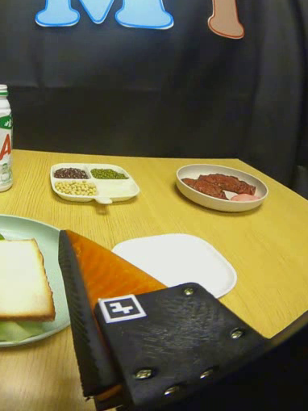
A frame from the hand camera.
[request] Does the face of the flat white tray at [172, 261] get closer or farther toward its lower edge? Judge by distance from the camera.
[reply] closer
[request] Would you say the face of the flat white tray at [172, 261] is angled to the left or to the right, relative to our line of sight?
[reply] right
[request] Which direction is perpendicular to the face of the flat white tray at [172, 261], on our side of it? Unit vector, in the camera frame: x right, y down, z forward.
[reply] x=0.15, y=-0.87, z=-0.47
